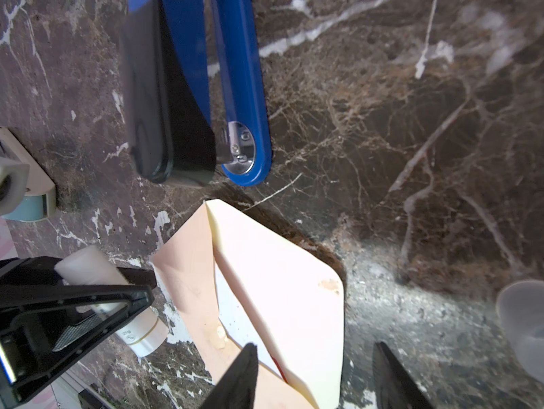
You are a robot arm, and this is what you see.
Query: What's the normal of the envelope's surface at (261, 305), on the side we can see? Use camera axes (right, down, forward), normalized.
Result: x=-0.57, y=0.22, z=-0.79
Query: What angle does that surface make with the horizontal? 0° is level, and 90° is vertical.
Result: 1 degree
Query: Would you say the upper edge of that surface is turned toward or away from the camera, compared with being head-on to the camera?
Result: toward the camera
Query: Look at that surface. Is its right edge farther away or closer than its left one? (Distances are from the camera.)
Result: closer
